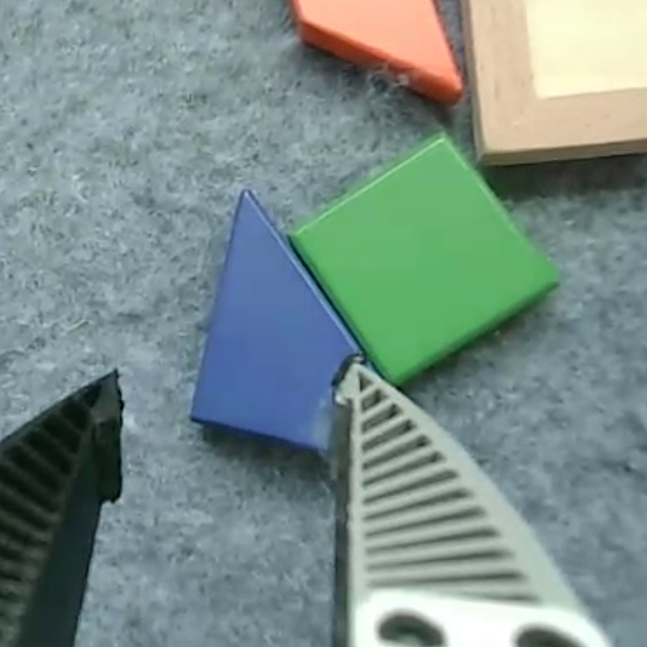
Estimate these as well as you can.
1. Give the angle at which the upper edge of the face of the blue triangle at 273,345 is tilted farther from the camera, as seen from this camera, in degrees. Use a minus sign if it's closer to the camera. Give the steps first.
Normal (right, down, forward): (-0.07, -0.11, -0.99)
Result: 5
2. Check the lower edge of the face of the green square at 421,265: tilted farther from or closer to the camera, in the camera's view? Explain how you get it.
Normal (right, down, forward): (-0.02, -0.12, -0.99)
Result: closer to the camera
